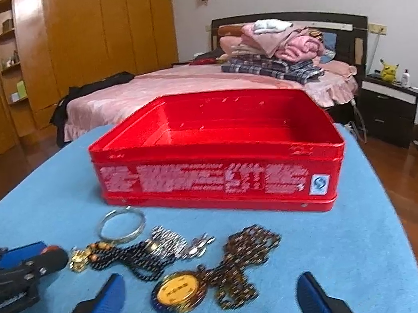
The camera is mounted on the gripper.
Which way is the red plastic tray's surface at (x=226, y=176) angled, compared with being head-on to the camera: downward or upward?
downward
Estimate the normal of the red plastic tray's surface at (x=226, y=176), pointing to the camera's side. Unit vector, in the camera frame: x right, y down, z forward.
[-0.18, 0.44, -0.88]
